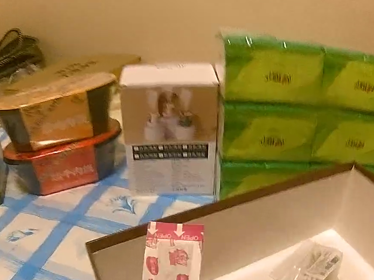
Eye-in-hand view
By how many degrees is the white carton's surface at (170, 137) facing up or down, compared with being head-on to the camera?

Down by 25 degrees

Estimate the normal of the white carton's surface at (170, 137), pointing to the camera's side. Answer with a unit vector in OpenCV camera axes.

x=0.03, y=0.44, z=-0.90

